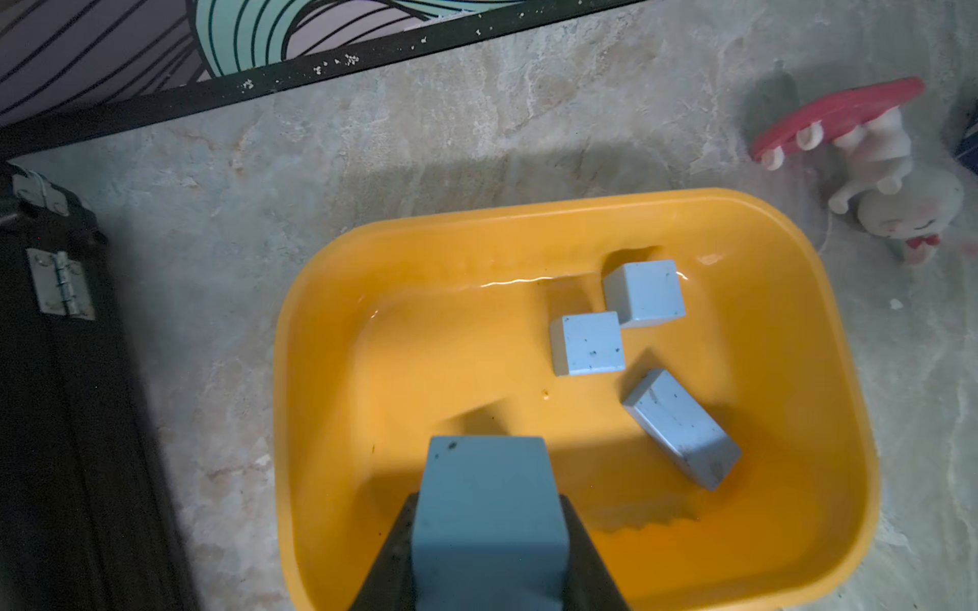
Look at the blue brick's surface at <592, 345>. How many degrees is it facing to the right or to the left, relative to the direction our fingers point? 2° right
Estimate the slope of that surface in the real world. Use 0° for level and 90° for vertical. 1°
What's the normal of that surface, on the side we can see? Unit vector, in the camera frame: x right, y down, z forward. [0.05, -0.21, -0.98]
